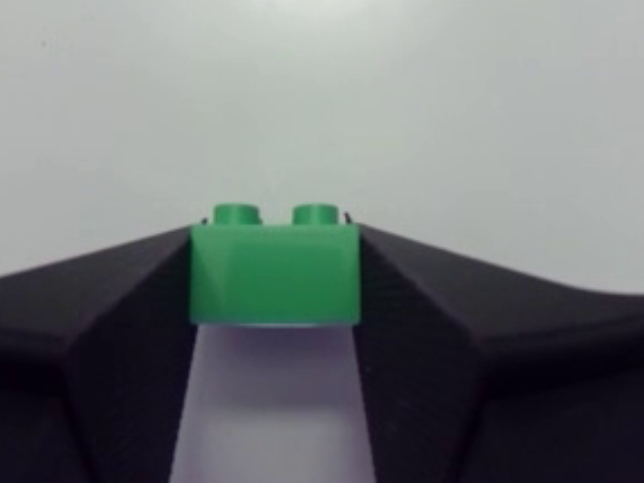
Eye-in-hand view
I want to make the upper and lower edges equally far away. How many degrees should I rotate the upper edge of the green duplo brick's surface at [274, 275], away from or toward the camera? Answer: Turn it 5 degrees away from the camera
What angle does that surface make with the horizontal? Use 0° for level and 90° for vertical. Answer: 7 degrees
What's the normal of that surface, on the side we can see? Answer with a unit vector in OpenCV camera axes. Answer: [0.07, 0.02, -1.00]
